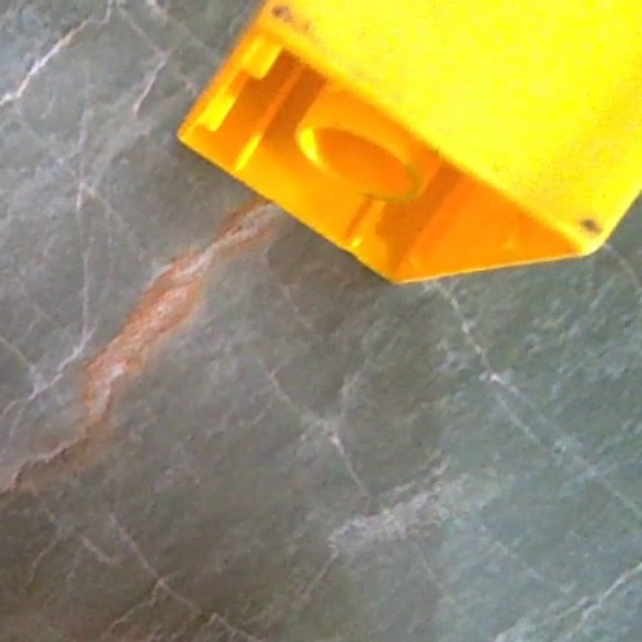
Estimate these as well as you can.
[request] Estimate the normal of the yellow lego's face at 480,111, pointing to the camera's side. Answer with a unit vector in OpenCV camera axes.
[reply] x=0.34, y=0.02, z=-0.94
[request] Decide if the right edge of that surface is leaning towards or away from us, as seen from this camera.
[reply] Away from us
